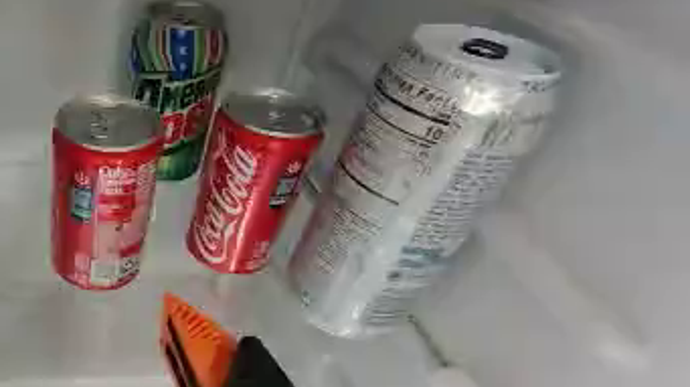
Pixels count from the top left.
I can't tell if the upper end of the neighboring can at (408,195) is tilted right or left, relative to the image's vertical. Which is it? Right.
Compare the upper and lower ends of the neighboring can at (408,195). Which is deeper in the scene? Lower.
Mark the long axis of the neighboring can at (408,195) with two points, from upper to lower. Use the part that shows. (506,33) and (323,329)
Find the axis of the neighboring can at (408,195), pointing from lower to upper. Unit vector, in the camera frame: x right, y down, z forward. [0.36, -0.81, -0.46]
